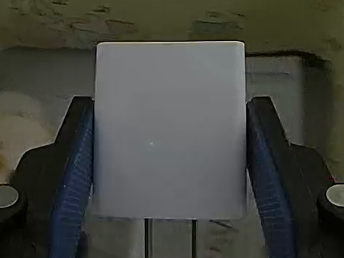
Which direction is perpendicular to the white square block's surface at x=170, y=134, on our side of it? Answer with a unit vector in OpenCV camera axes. [-0.11, 0.02, -0.99]
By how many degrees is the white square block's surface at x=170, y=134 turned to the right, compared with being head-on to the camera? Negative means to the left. -7
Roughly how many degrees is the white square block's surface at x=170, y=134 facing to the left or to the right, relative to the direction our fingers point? To the left by 8 degrees
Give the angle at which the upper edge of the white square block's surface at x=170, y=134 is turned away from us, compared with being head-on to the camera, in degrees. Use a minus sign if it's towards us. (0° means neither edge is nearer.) -2
